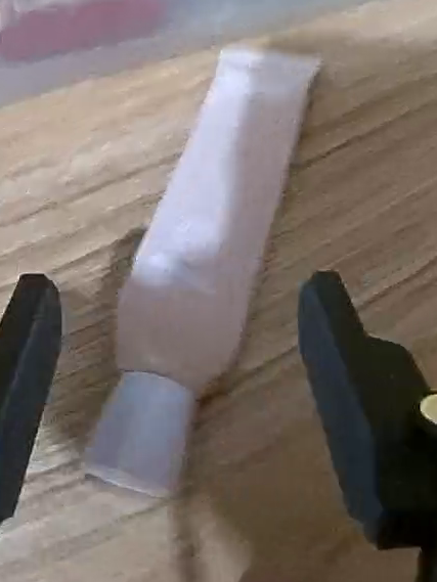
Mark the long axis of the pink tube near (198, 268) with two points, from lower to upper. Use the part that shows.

(120, 489) and (271, 43)

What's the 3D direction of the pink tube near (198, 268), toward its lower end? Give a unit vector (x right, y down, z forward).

x=-0.26, y=0.86, z=-0.44

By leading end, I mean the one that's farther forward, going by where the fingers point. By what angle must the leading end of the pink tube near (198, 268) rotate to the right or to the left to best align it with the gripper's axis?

turn it to the left by 21 degrees

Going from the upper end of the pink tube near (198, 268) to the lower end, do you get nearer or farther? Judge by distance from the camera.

nearer

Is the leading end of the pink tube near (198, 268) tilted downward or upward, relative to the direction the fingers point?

upward

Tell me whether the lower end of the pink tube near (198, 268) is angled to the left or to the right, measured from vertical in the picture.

to the left

